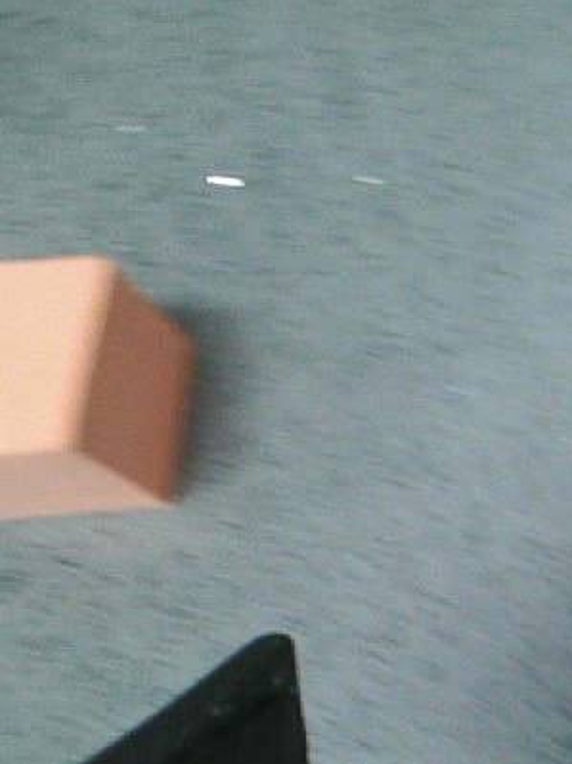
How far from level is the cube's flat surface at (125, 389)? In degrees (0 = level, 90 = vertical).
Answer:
87°
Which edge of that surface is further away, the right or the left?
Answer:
Right
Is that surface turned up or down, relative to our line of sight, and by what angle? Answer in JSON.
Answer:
{"direction": "up", "degrees": 2}
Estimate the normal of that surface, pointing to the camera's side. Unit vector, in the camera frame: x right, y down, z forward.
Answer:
x=0.93, y=-0.01, z=-0.36
